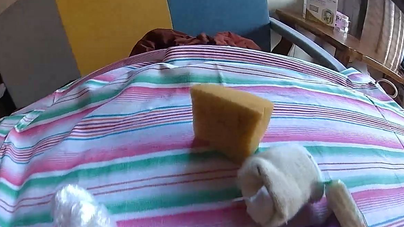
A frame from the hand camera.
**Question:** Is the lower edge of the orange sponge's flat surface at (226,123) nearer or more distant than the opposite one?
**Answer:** more distant

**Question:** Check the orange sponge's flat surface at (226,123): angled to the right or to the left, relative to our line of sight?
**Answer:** left

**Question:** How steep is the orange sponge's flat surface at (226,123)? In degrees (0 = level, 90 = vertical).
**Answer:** 81°

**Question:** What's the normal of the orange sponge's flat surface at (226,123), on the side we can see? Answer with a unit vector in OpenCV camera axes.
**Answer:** x=-0.58, y=0.35, z=-0.73

